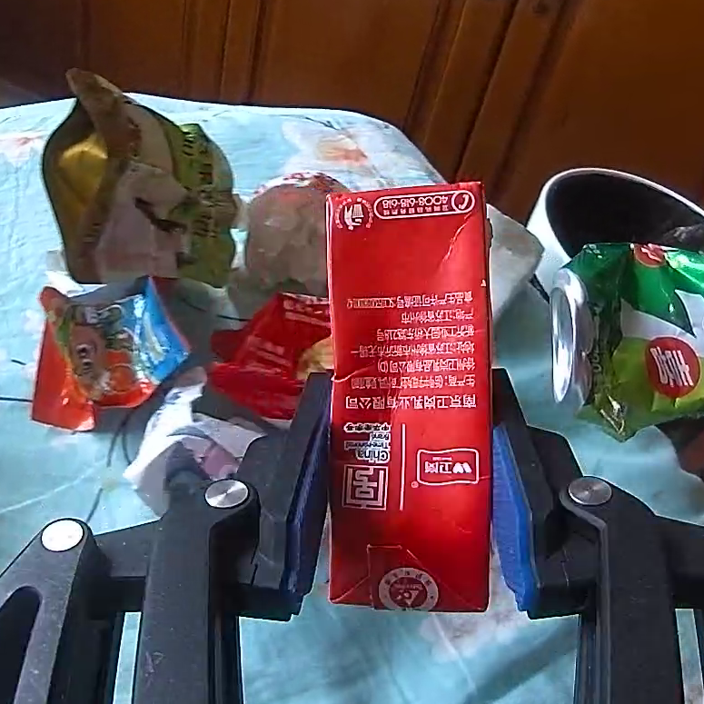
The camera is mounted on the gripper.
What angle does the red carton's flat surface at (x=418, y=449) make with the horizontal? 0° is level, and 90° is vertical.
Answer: 41°
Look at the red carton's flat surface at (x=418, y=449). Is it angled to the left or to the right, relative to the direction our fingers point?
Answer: Left
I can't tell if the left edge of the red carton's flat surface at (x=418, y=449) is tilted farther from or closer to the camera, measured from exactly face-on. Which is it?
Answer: Farther
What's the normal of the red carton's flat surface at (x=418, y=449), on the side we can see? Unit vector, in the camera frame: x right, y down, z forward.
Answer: x=-0.27, y=-0.08, z=-0.96
